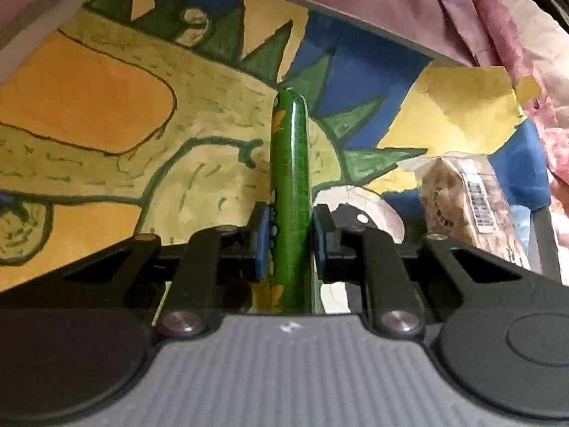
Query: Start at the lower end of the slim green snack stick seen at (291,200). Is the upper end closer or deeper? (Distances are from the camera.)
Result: Deeper
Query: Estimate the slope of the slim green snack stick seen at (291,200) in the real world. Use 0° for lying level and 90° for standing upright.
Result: 1 degree
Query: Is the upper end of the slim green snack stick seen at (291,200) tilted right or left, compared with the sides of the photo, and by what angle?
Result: Left by 1 degree
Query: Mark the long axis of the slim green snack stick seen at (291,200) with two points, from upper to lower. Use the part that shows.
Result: (289,87) and (293,313)
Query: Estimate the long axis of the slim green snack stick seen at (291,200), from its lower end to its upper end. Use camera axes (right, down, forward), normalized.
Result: (-0.01, -0.91, 0.42)
